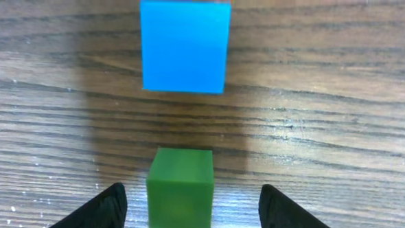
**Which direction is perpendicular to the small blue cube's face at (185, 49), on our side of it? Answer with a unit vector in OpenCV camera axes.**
(-0.03, 0.28, -0.96)

